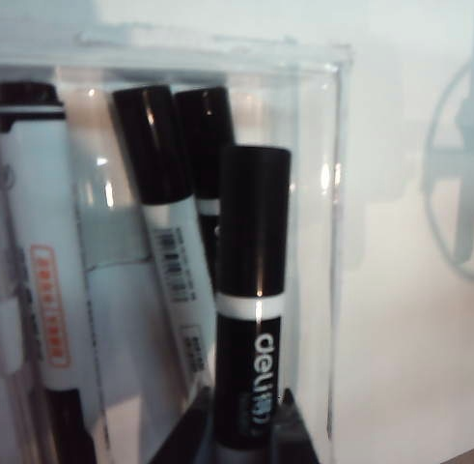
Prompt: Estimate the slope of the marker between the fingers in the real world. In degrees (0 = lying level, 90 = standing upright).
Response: 7°

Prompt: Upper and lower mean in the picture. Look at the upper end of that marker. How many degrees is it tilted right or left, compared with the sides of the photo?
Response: right by 3°

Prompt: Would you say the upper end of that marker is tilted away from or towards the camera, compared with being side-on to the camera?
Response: towards

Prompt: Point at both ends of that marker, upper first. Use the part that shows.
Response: (258, 146) and (240, 460)

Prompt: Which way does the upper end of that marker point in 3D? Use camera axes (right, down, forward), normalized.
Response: x=0.05, y=-0.99, z=-0.09

